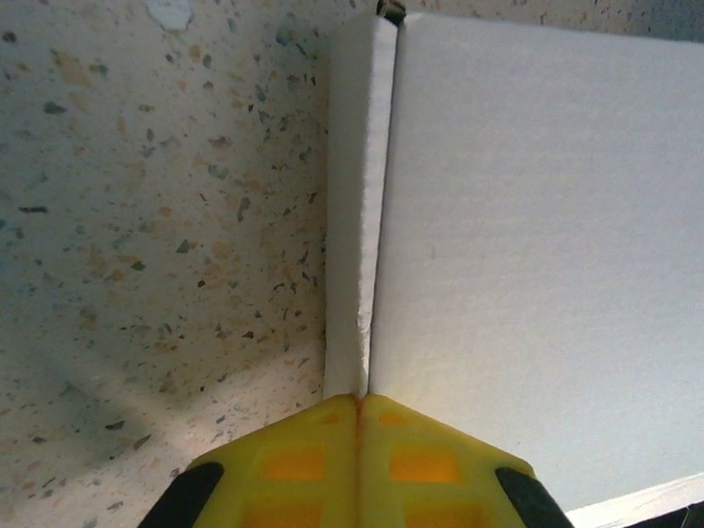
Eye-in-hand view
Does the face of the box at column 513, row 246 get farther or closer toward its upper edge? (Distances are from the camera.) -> Closer.
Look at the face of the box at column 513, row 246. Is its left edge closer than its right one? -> Yes.
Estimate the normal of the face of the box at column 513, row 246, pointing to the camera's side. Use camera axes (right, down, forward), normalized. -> [0.45, 0.35, -0.82]
